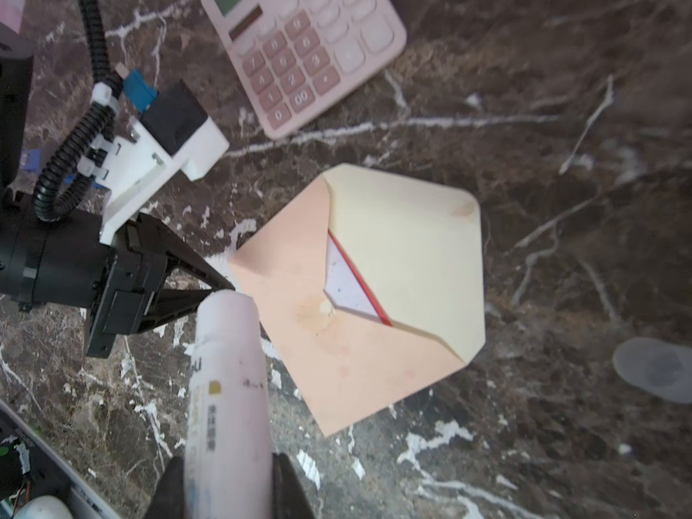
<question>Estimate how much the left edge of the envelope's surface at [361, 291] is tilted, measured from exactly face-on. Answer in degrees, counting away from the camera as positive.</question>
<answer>6</answer>
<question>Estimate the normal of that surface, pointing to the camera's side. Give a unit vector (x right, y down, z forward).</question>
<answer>[-0.15, -0.07, -0.99]</answer>
